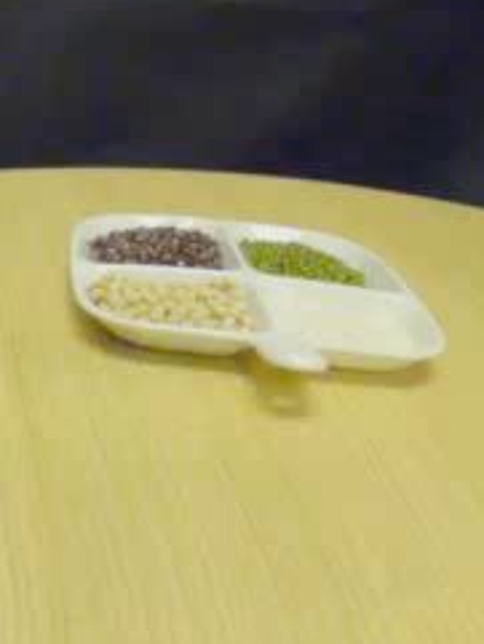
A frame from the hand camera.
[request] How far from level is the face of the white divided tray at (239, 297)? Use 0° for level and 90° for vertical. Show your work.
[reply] Normal (right, down, forward): x=0.14, y=-0.89, z=-0.44
Up: x=0.13, y=-0.90, z=-0.42
Result: 1°
